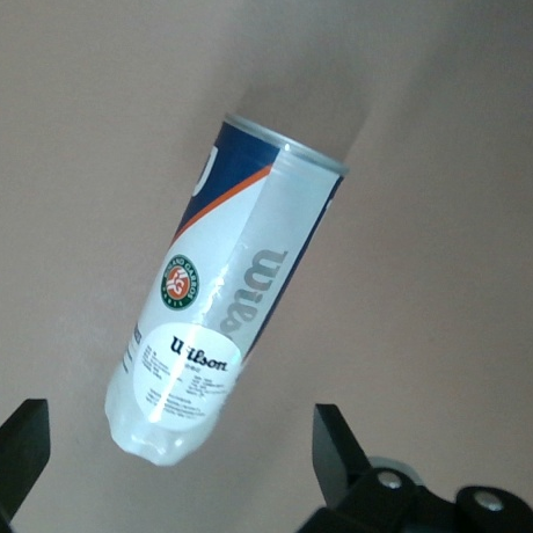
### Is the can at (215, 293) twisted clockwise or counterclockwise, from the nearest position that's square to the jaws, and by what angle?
Clockwise by 24 degrees

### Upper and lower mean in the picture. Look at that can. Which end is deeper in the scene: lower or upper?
The lower end

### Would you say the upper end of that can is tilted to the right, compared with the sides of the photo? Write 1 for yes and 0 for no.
1

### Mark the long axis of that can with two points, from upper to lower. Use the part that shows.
(286, 137) and (140, 457)

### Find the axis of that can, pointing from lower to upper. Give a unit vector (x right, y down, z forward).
(0.42, -0.87, -0.25)

